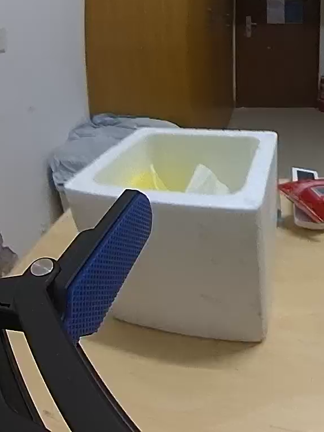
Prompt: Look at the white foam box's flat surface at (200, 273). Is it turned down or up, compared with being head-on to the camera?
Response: Down.

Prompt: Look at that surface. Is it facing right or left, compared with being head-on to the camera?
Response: Left.

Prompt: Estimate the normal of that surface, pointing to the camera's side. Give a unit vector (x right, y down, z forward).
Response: [-0.36, 0.51, -0.78]

